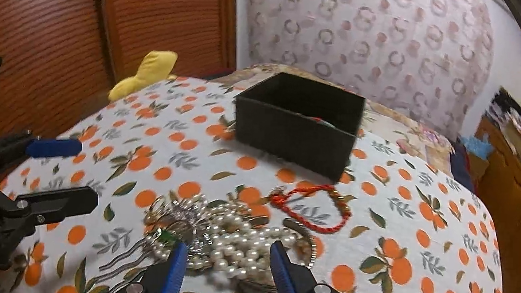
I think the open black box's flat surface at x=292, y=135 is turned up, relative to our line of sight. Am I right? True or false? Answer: False
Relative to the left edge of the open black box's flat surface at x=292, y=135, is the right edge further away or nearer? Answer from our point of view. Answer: Nearer
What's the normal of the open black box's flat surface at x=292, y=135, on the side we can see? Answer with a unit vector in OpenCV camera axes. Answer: (-0.47, 0.49, -0.73)
